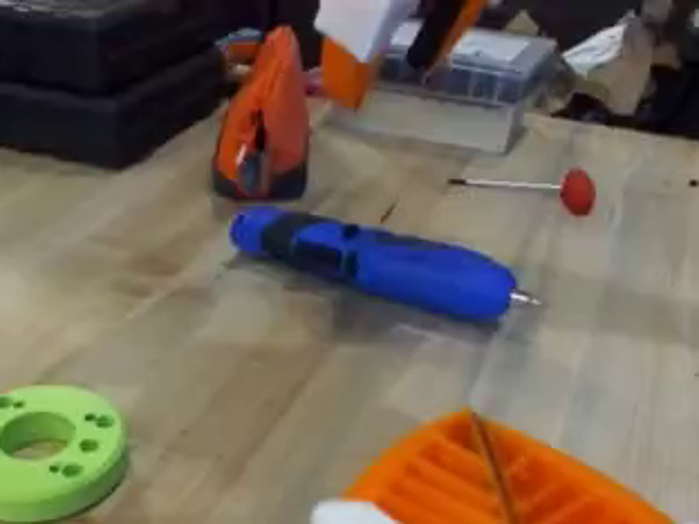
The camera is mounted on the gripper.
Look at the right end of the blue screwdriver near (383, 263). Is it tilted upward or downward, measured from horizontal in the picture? Down
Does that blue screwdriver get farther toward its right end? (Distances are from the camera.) No
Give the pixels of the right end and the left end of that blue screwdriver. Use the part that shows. (538, 305) and (232, 222)
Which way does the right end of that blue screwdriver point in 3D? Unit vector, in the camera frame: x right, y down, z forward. (0.90, 0.25, -0.35)
